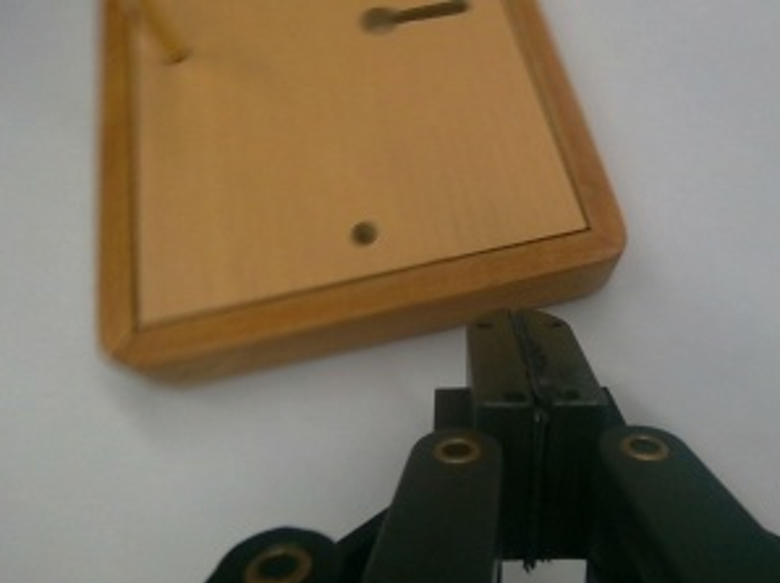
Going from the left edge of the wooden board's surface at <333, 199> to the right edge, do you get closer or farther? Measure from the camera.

Closer

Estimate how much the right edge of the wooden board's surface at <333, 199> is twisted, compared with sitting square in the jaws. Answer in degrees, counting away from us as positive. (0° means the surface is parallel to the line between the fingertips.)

-1

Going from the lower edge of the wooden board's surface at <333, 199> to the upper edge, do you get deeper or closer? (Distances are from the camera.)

Deeper

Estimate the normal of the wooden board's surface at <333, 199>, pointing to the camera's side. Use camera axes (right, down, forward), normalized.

[-0.12, -0.40, -0.91]

